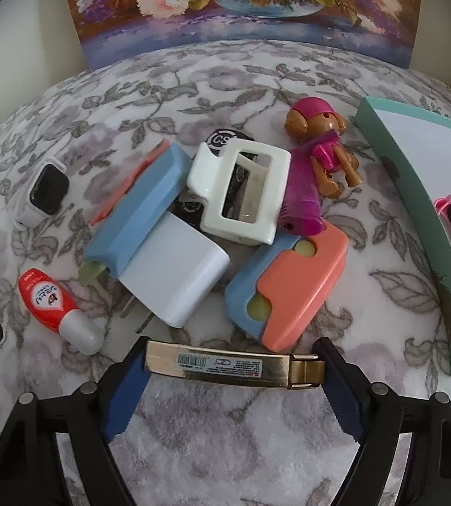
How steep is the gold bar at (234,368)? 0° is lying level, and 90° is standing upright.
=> 2°
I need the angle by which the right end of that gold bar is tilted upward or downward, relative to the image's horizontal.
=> 6° downward
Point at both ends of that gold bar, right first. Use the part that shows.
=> (324,373) and (145,354)
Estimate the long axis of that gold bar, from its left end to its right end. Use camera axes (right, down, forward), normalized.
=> (0.99, 0.07, -0.14)
